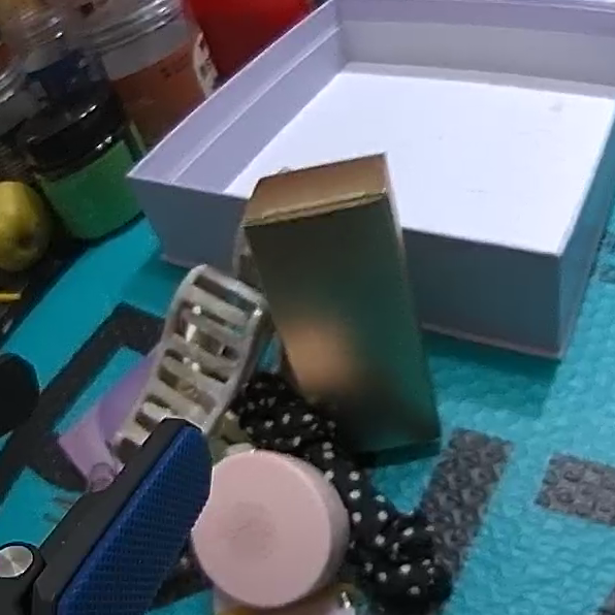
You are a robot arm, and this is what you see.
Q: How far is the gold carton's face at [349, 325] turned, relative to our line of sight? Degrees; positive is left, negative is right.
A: 1
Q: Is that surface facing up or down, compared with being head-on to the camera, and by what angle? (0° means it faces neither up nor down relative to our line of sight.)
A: down by 35°
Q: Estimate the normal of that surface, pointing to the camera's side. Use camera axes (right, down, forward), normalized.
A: (-0.08, 0.55, -0.83)
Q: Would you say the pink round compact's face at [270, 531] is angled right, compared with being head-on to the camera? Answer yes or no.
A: no
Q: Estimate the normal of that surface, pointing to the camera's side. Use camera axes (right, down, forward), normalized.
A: (-0.39, -0.25, -0.88)
